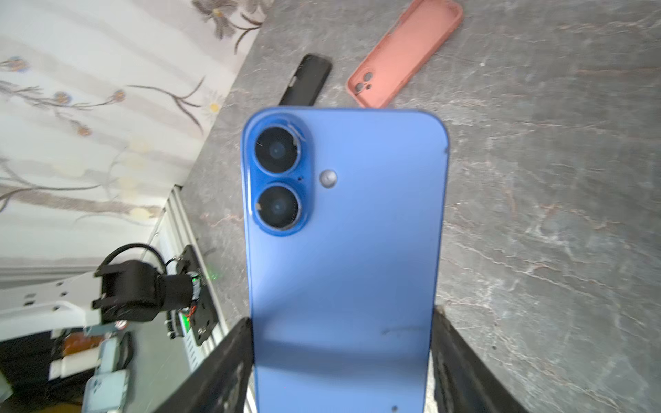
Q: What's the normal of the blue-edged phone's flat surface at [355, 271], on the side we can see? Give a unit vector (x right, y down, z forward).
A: (-0.06, 0.19, -0.98)
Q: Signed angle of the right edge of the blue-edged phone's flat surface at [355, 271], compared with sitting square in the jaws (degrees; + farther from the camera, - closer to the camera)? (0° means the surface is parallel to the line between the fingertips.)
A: -2
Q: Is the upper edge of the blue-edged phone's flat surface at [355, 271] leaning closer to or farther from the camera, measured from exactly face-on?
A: closer
